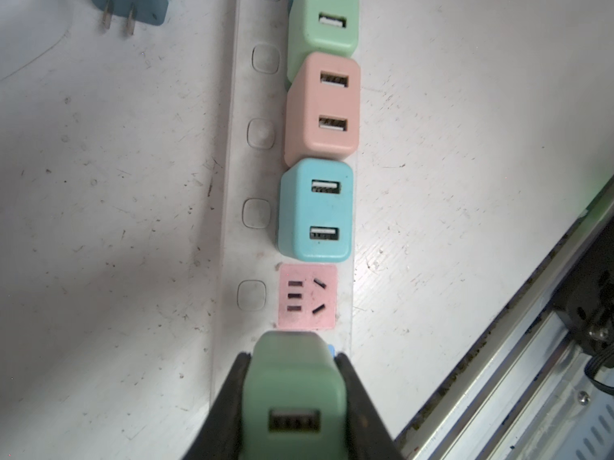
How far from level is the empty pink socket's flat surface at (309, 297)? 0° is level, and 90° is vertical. 3°
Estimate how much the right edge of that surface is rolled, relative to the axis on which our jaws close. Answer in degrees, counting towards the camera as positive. -12
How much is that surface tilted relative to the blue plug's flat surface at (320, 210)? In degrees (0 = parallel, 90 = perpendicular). 2°
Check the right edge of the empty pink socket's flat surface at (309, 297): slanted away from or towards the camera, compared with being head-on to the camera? Away from the camera
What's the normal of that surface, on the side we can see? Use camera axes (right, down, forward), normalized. (0.27, -0.04, -0.96)
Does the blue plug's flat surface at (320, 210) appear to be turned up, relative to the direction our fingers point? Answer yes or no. Yes
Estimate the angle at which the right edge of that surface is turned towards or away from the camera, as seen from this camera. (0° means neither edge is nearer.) 17° away from the camera
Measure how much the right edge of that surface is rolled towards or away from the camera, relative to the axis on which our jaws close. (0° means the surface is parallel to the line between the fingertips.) 10° away from the camera
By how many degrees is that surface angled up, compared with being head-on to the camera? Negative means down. 5
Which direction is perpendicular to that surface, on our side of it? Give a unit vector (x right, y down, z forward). (0.25, -0.02, -0.97)
